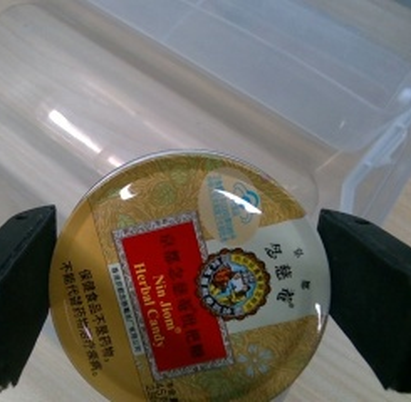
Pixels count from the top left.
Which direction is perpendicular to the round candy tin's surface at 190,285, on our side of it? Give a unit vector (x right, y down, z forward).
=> (0.13, -0.03, -0.99)
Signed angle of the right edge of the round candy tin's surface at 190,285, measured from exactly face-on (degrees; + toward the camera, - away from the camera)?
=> -5
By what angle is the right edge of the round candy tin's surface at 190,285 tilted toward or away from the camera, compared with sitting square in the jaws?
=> 2° toward the camera
